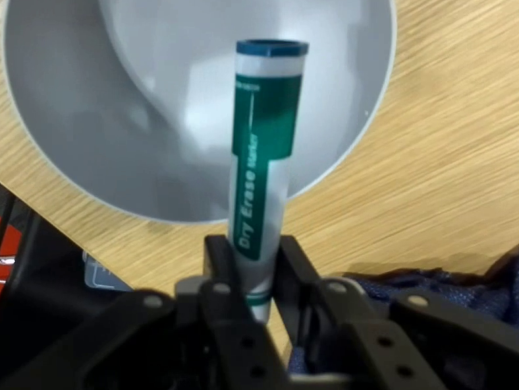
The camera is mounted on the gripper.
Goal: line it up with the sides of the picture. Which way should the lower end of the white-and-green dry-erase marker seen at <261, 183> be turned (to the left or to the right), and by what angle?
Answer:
turn it to the right by 4 degrees
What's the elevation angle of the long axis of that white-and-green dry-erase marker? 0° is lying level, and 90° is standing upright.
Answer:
8 degrees
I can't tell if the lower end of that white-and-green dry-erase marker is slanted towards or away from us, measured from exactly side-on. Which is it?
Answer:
away from us
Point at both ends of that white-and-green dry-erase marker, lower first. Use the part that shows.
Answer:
<251, 320> and <272, 39>
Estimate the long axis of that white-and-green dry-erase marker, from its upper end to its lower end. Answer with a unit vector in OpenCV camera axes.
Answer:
(-0.06, 0.86, 0.50)
